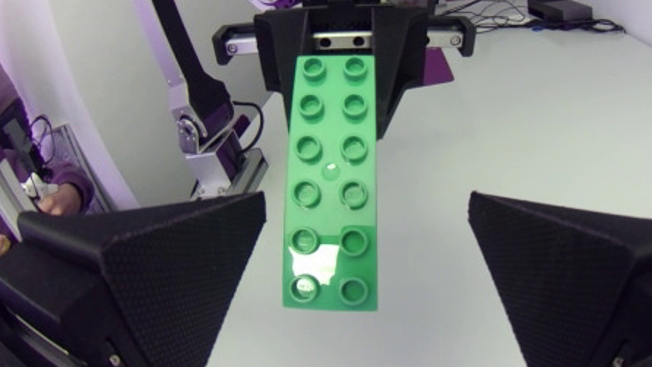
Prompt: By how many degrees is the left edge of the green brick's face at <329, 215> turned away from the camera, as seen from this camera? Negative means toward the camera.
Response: 8

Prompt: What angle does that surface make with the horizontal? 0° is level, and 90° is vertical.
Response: 39°

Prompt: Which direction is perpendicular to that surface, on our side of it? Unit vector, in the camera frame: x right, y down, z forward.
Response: [-0.14, -0.23, -0.96]

